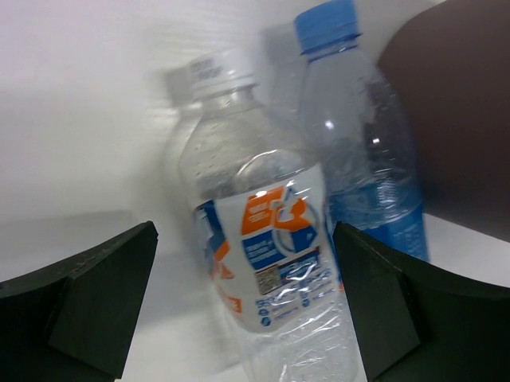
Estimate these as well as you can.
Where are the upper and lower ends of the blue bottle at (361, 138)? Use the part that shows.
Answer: (312, 7) and (408, 265)
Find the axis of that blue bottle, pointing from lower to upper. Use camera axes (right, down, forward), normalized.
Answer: (-0.37, -0.92, -0.07)
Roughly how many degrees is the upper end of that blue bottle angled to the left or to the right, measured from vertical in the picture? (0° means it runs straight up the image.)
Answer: 20° left
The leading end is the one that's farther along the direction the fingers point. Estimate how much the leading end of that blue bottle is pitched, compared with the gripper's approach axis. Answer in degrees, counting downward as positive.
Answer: -45
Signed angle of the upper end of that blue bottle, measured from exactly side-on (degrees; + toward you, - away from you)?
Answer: 3
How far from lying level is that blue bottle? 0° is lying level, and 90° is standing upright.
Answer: 14°
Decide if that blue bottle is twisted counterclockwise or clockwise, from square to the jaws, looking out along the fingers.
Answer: CCW
